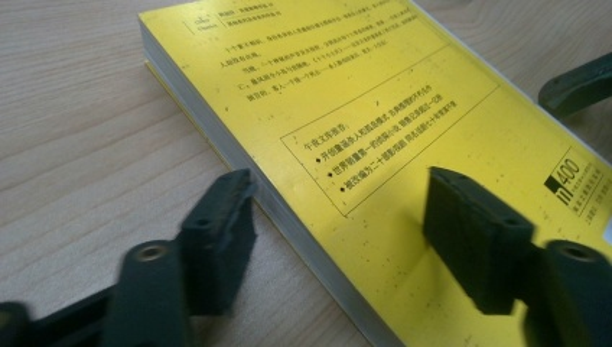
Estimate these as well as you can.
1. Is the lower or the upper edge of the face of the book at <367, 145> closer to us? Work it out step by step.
Normal (right, down, forward): x=0.27, y=-0.46, z=-0.84
Result: lower
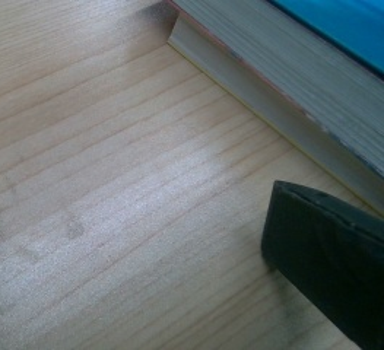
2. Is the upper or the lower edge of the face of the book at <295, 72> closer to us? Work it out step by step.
Normal (right, down, forward): x=-0.68, y=0.46, z=-0.58
Result: upper
